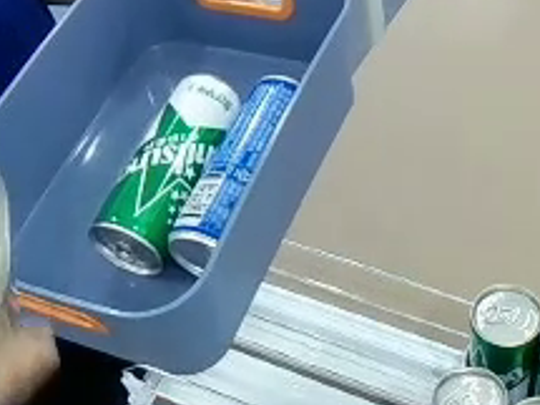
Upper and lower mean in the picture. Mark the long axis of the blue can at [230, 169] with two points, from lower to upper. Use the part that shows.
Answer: [179, 266] and [284, 74]
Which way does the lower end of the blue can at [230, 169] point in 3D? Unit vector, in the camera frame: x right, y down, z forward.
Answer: x=-0.37, y=0.75, z=-0.54
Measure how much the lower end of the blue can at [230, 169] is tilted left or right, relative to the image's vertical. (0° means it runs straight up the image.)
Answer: Left by 29 degrees.
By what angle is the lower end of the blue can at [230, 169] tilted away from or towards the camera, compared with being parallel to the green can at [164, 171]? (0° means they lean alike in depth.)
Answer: Towards by 5 degrees.
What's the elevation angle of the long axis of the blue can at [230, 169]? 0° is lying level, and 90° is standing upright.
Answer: 0 degrees.
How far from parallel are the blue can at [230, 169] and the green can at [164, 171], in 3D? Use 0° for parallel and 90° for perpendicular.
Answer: 5 degrees.
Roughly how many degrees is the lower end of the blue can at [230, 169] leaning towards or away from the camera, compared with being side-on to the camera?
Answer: Towards by 34 degrees.
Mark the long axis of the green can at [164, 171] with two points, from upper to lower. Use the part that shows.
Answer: [218, 79] and [112, 264]
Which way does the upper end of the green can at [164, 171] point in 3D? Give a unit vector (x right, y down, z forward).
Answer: x=0.40, y=-0.79, z=0.47
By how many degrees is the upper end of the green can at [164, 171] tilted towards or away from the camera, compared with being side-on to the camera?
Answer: Away by 27 degrees.
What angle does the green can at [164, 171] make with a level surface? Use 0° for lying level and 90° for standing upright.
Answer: 4 degrees.
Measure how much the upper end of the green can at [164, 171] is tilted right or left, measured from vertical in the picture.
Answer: Right by 30 degrees.
